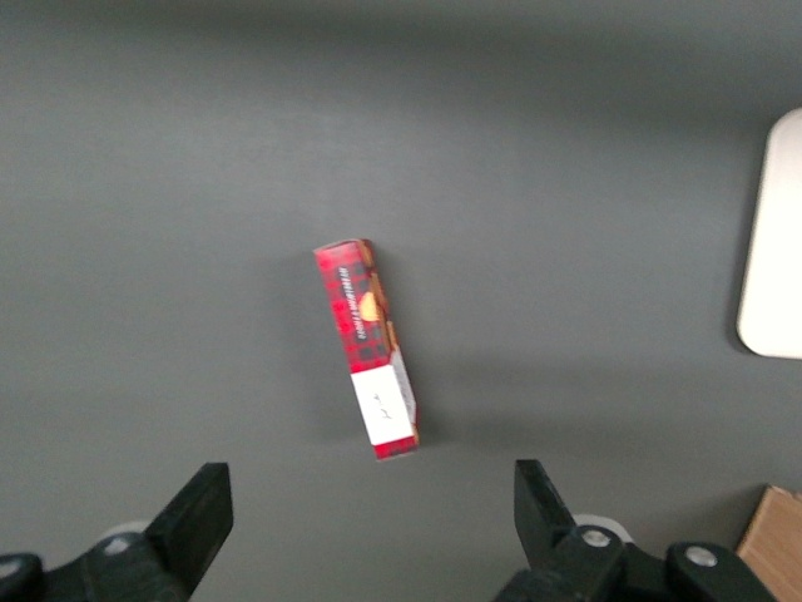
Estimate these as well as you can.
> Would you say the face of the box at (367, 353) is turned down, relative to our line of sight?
Yes
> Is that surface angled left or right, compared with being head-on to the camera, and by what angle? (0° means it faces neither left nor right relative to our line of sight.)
Left by 4°
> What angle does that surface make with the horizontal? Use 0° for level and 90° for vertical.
1°
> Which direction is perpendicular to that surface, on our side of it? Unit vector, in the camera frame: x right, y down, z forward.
(-0.01, 0.11, -0.99)
